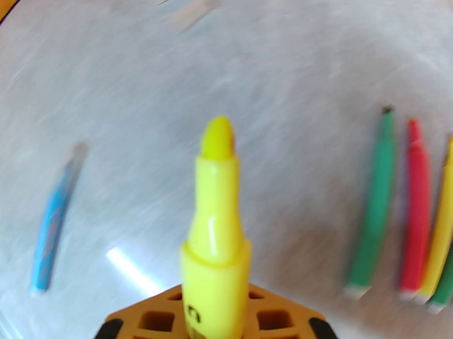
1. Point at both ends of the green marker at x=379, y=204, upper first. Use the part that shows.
x=387, y=106 and x=353, y=297
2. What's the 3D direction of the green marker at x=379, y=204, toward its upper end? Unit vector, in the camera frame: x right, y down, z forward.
(0.28, -0.94, 0.18)
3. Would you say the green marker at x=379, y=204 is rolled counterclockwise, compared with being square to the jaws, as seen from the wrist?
no
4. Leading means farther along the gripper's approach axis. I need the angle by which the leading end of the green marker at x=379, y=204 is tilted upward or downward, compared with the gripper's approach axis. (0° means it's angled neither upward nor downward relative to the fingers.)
up by 50°
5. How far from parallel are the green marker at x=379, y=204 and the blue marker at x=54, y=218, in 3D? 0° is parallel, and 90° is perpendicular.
3°
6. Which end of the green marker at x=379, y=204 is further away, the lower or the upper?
upper
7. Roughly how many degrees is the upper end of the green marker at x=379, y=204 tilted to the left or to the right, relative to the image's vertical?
right by 10°
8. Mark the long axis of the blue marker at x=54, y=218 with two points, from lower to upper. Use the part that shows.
x=36, y=294 and x=81, y=143
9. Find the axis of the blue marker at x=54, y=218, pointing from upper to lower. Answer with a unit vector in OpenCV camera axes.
(-0.29, 0.93, -0.24)
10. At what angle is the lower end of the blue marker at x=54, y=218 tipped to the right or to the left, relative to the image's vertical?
left by 16°
